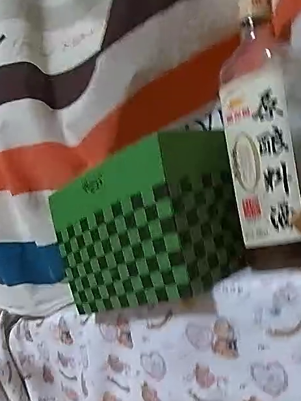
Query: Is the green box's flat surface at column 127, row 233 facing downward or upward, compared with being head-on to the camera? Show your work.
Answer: Normal (right, down, forward): (-0.70, 0.17, -0.69)
Result: Down
